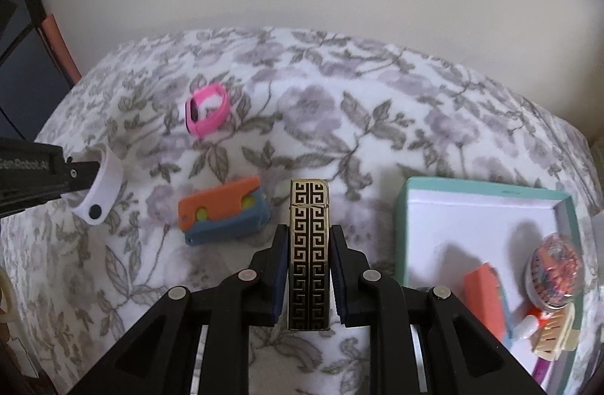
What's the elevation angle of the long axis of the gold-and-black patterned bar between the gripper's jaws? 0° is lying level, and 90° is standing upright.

3 deg

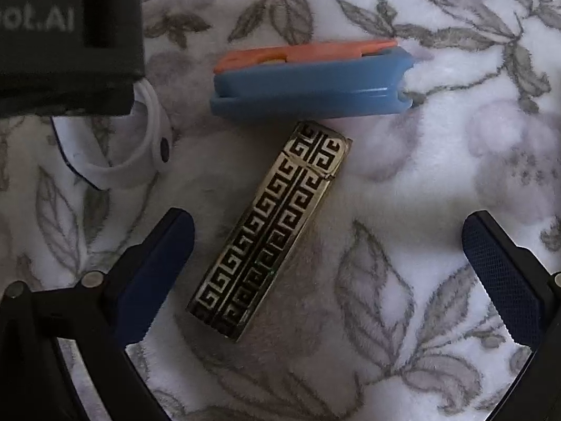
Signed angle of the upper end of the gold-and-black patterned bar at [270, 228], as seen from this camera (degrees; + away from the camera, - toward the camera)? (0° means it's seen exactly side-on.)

1

